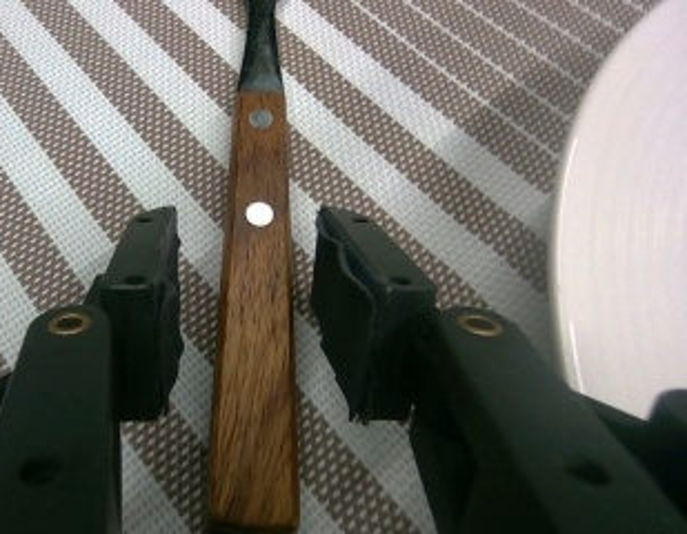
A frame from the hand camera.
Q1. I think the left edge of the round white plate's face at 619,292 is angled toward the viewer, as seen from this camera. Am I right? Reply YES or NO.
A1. YES

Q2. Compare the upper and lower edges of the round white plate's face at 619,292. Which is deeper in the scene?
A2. upper

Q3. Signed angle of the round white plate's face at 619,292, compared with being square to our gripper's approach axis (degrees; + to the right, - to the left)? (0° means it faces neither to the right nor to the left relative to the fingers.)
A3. 19

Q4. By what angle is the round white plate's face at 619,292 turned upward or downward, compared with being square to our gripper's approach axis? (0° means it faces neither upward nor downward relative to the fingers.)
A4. up by 35°

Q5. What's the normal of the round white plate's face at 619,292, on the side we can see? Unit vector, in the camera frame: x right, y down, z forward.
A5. (0.50, -0.30, -0.81)

